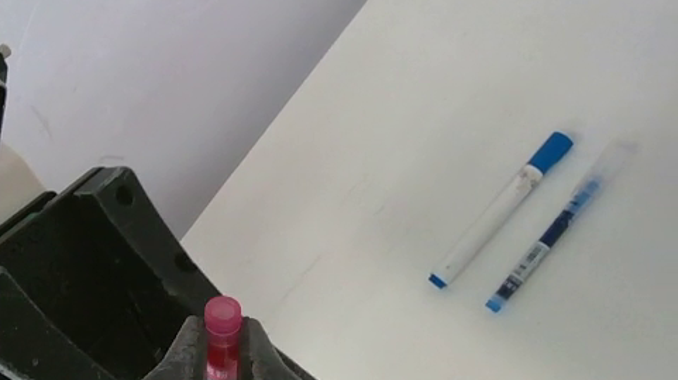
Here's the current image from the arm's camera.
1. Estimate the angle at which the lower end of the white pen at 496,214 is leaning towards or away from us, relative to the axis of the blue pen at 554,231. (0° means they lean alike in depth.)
6 degrees away
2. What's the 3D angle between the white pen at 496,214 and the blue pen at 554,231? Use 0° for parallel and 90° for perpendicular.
7 degrees
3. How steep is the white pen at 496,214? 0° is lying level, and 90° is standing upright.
1 degree
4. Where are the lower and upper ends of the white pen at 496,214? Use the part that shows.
434,284 and 565,135
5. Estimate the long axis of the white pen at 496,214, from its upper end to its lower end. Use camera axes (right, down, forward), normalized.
(-0.63, 0.78, -0.05)
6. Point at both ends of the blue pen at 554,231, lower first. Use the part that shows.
491,310 and 625,143
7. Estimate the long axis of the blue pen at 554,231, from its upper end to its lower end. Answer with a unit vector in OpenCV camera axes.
(-0.60, 0.78, -0.16)
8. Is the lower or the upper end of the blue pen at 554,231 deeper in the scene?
upper
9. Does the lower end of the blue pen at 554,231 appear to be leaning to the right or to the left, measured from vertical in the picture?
left
